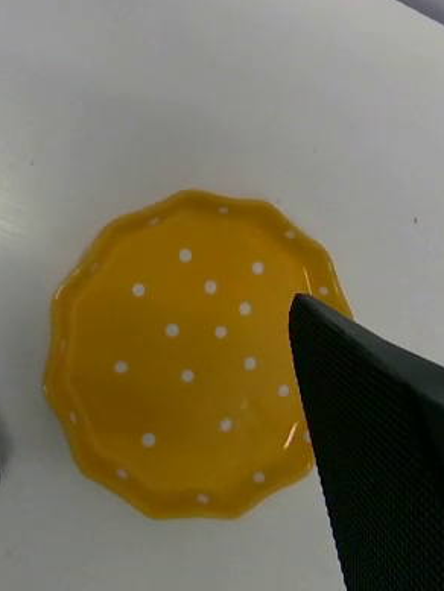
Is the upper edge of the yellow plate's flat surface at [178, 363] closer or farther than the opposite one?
closer

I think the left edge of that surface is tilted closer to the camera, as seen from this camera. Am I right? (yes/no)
yes

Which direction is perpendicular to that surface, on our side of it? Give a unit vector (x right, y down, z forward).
x=0.36, y=0.07, z=-0.93

